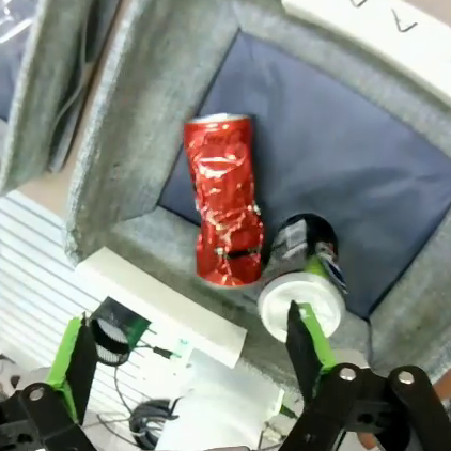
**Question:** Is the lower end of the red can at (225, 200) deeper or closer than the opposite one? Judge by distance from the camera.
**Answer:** Deeper.

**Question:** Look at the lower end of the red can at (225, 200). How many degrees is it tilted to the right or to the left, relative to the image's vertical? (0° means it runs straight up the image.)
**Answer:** Right by 7 degrees.

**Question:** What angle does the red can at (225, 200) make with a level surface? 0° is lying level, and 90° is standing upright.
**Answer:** 3 degrees.

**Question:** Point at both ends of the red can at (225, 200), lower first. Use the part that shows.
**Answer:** (234, 286) and (213, 115)

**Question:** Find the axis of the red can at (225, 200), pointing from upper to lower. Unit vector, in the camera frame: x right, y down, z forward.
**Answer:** (0.11, 0.96, 0.26)

